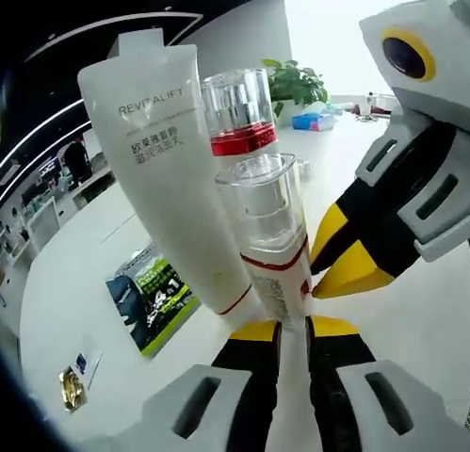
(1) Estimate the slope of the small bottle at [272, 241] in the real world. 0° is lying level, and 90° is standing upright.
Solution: 85°
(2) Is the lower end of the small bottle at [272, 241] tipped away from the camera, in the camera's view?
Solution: yes
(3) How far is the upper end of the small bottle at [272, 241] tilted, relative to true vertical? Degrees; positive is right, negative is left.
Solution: 1
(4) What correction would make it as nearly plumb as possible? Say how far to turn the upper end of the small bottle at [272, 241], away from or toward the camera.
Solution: turn it toward the camera by 5°
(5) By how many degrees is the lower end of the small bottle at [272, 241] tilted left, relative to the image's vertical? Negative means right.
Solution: -12
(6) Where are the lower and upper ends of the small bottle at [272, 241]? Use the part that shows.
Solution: [292, 325] and [256, 156]
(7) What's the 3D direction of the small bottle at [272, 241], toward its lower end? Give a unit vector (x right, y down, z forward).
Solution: [0.26, 0.83, 0.49]
